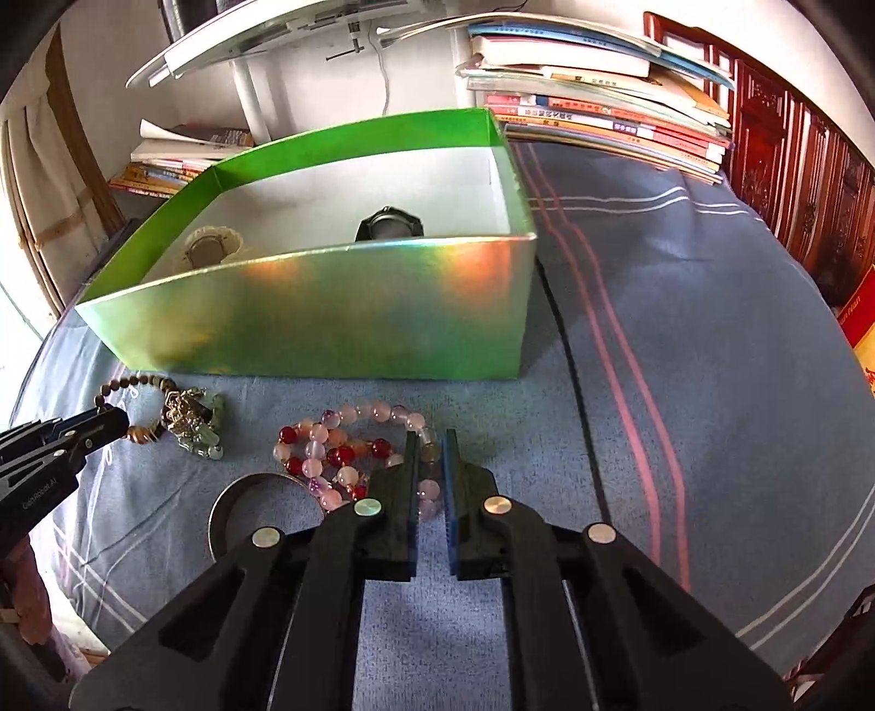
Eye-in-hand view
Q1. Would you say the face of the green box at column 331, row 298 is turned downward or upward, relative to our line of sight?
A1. Down.

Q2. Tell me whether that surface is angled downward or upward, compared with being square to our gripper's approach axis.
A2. Down.

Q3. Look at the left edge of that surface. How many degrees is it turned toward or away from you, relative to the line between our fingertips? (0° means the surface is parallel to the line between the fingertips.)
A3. 4° away.

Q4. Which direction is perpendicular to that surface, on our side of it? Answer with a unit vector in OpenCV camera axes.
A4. (-0.07, 0.80, -0.60)

